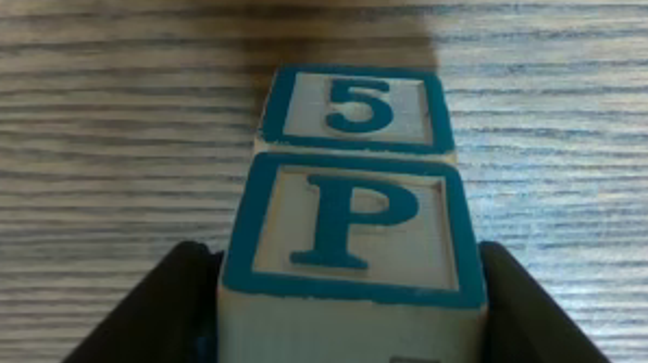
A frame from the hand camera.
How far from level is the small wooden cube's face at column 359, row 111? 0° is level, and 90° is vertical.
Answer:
88 degrees
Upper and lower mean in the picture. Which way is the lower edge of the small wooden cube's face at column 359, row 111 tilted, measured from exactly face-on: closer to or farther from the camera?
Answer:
closer
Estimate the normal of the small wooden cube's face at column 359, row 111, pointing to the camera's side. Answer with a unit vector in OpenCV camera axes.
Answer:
[0.05, -0.82, -0.57]
